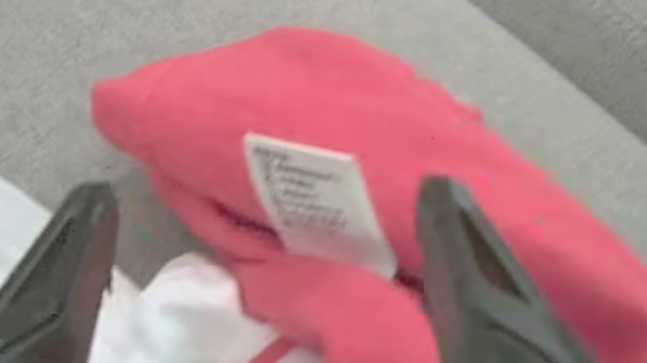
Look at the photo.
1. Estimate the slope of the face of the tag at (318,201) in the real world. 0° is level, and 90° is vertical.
74°
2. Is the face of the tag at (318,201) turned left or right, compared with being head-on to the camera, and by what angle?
left by 29°
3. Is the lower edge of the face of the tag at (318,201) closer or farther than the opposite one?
farther
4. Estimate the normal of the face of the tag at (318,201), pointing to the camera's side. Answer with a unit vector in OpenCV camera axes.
[-0.44, 0.35, -0.83]
